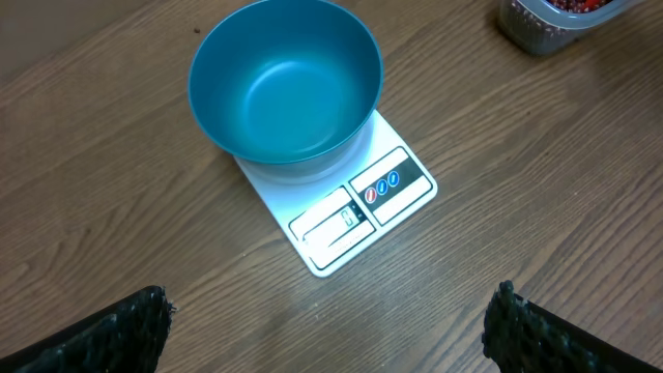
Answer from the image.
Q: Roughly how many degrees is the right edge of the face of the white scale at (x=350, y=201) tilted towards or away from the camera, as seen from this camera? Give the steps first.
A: Normal (right, down, forward): (0.01, -0.23, -0.97)
Result: Away from the camera by 4°
